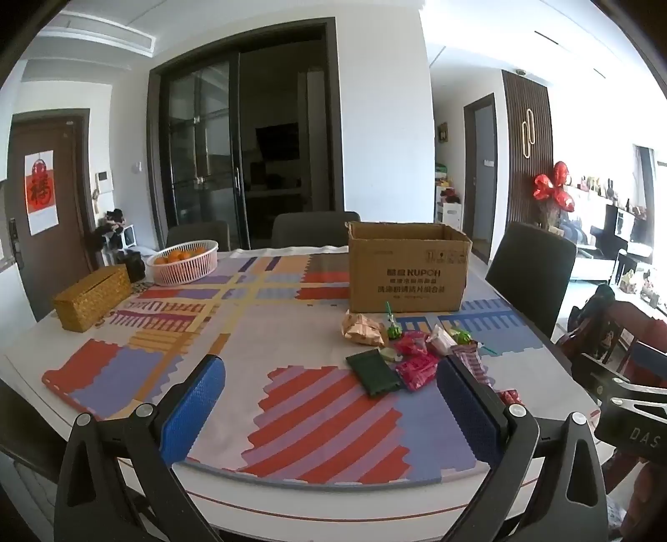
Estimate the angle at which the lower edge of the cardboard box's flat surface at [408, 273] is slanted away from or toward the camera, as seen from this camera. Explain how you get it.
Normal (right, down, forward): x=-0.07, y=0.41, z=-0.91
Result: Away by 25°
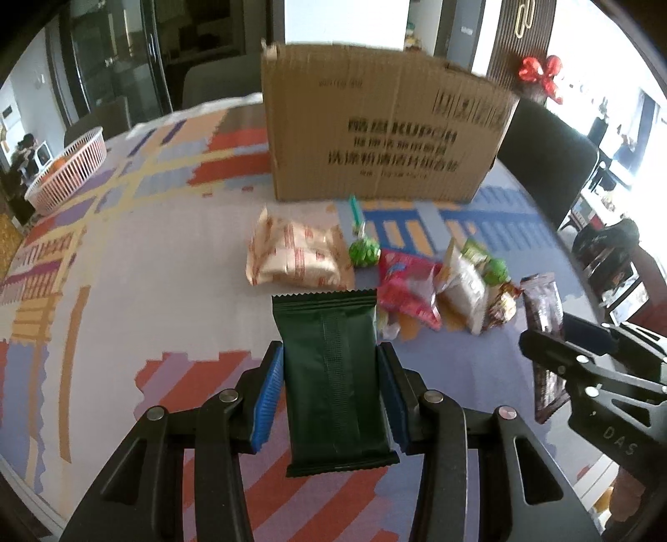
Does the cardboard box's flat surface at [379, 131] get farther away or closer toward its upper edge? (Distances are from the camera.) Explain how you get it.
Normal (right, down, forward): x=0.10, y=0.84, z=-0.54
Result: Closer
